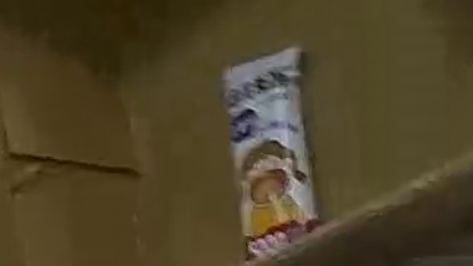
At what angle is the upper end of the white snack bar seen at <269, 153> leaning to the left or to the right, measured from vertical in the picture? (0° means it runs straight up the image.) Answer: left by 8°
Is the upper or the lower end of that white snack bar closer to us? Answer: lower
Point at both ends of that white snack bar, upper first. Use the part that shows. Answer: <256, 51> and <284, 254>
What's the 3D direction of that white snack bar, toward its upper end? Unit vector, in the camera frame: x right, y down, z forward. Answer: (-0.12, -0.93, 0.34)
